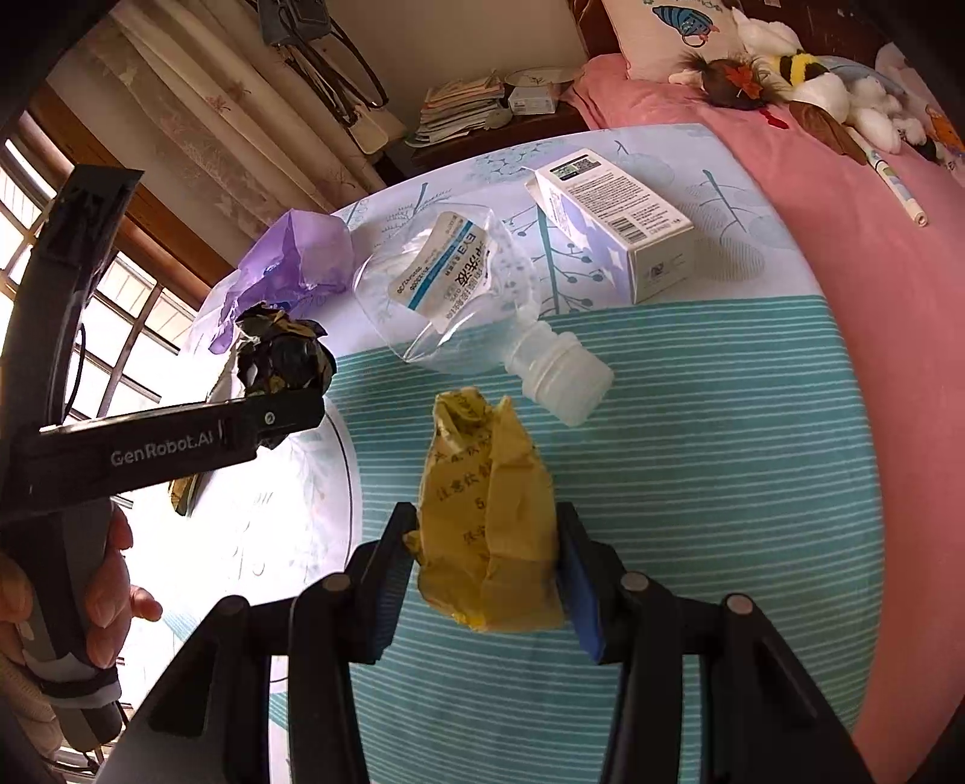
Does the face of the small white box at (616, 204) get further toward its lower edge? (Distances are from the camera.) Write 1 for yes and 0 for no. 0
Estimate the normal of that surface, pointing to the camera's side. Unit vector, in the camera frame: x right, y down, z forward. [-0.37, -0.41, -0.83]
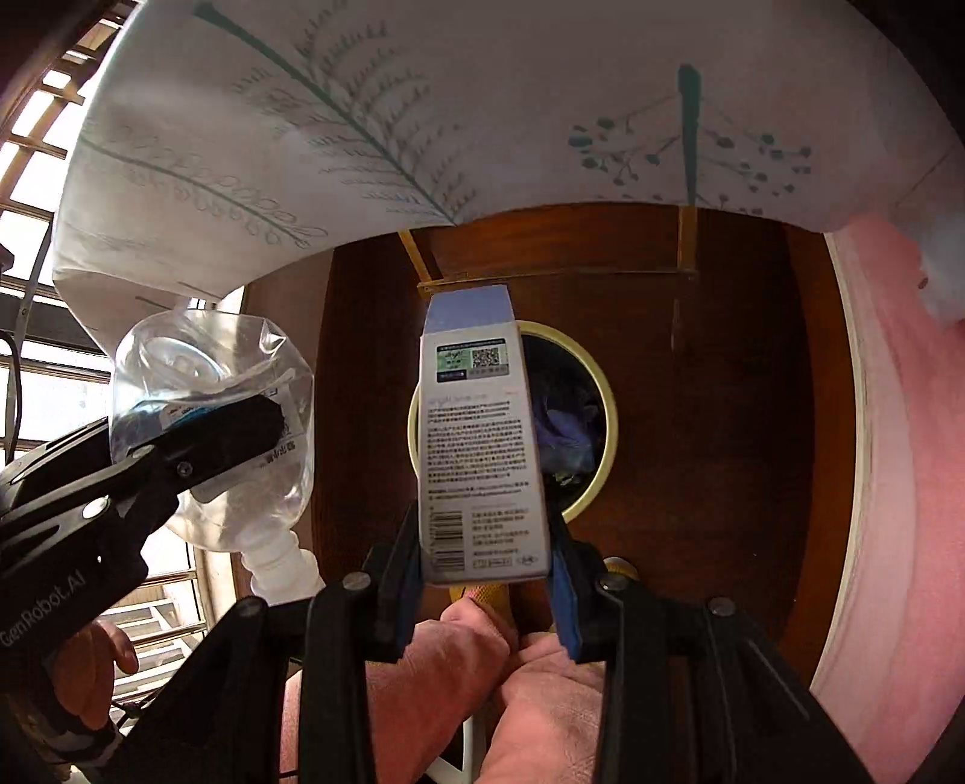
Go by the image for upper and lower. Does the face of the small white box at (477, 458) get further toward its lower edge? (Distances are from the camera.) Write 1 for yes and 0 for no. 0
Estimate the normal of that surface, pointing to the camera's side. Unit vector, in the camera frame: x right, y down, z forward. [-0.14, -0.48, -0.87]
